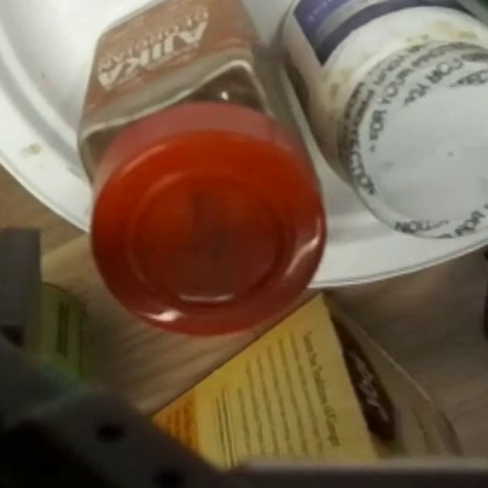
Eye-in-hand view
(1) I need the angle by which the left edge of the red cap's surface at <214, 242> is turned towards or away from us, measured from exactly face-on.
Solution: Towards us by 5°
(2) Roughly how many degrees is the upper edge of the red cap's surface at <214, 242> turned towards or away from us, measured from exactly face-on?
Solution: Towards us by 28°
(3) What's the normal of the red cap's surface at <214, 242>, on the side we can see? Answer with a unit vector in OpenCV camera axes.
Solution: x=0.10, y=0.46, z=-0.88
